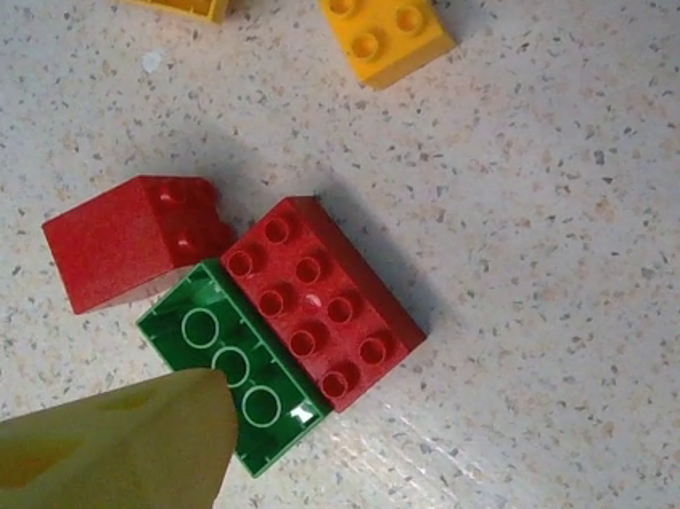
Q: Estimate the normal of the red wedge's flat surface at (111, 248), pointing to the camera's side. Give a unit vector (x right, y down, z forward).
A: x=-0.39, y=0.09, z=-0.92
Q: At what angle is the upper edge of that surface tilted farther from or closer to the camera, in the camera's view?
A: 5 degrees closer.
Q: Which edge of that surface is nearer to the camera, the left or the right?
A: Right.
